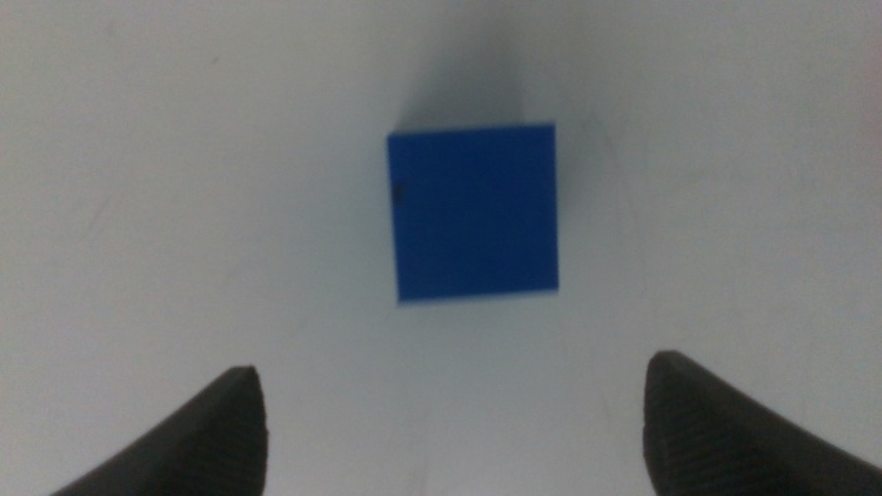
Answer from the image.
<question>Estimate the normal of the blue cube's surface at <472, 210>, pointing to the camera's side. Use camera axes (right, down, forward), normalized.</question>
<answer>(0.04, 0.15, -0.99)</answer>
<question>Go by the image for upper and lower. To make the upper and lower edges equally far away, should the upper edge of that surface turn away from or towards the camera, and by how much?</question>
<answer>turn it away from the camera by 5°</answer>
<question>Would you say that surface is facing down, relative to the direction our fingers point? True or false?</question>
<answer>false</answer>
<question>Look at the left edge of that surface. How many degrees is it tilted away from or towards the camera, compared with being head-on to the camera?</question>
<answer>towards by 5°</answer>
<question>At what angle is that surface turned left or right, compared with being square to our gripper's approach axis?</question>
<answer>right by 3°</answer>
